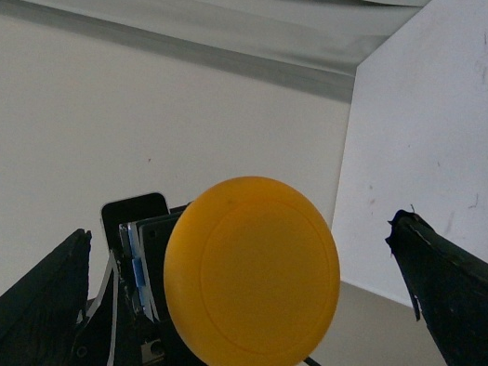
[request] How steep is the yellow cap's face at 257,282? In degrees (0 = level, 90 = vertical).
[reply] 86 degrees
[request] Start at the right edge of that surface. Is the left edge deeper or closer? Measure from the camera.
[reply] closer
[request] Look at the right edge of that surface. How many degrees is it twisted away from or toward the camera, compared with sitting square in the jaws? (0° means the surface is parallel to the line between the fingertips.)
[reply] away from the camera by 6 degrees
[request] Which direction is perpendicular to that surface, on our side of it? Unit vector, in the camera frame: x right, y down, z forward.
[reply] [0.25, -0.03, -0.97]
